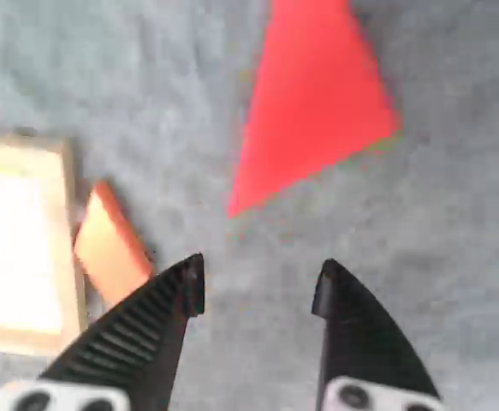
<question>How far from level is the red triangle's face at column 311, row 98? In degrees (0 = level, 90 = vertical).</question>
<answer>1 degree.</answer>
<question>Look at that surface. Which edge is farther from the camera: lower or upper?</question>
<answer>Lower.</answer>
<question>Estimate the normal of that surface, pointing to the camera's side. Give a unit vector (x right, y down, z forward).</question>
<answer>(-0.07, 0.56, -0.83)</answer>
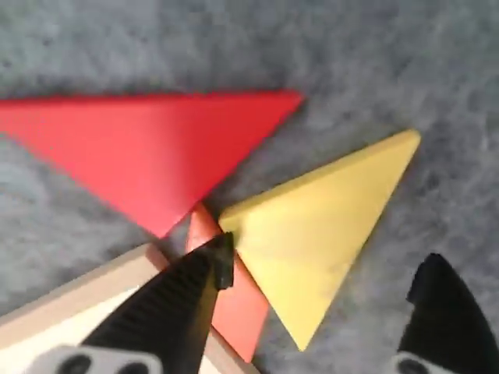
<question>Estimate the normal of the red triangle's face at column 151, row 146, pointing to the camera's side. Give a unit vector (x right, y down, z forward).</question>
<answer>(-0.07, 0.47, -0.88)</answer>
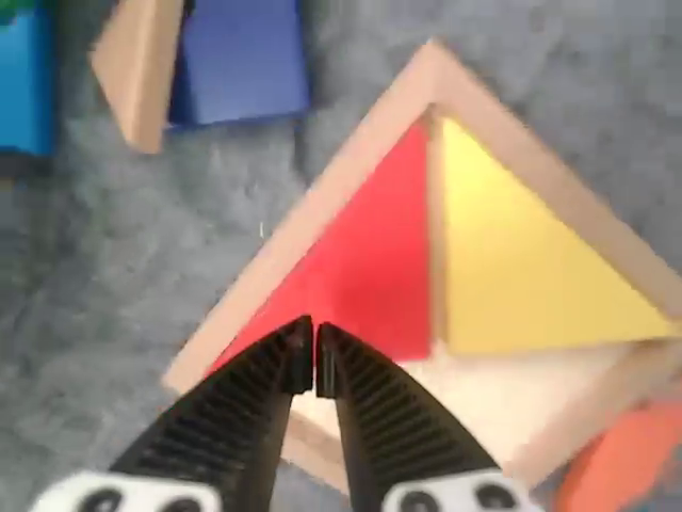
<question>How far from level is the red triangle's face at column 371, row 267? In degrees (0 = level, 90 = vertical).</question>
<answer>3 degrees.</answer>
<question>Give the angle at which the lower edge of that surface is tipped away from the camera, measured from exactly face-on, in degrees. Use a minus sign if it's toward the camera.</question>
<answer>17</answer>
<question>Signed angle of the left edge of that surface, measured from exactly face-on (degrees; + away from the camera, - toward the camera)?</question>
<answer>-4</answer>
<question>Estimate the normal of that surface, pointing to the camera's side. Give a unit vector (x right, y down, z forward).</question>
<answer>(0.01, 0.27, -0.96)</answer>
